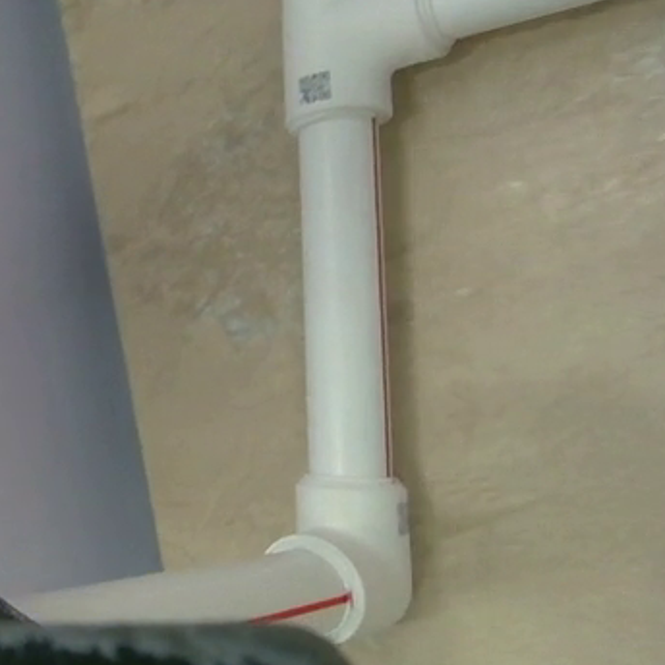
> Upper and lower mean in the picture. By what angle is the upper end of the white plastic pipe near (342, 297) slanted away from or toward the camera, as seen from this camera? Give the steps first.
Ends: upper (337, 118); lower (346, 477)
Axis, lower to upper (right, down, forward): x=-0.02, y=-1.00, z=0.06
Result: 6 degrees away from the camera
